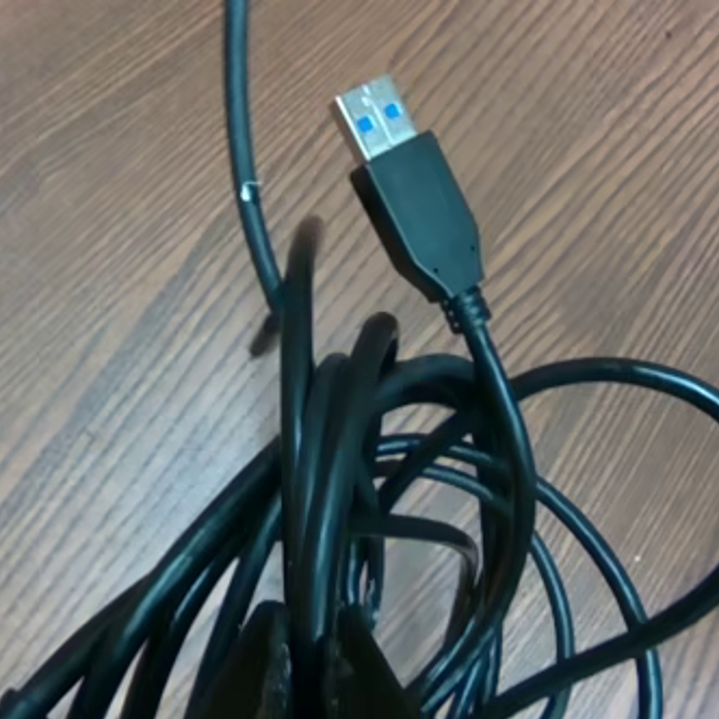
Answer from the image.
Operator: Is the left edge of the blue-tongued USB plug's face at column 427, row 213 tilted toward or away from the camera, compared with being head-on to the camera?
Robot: toward the camera
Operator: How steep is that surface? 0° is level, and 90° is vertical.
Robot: 24 deg
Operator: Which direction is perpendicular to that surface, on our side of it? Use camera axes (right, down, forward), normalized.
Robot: [0.30, -0.02, -0.95]
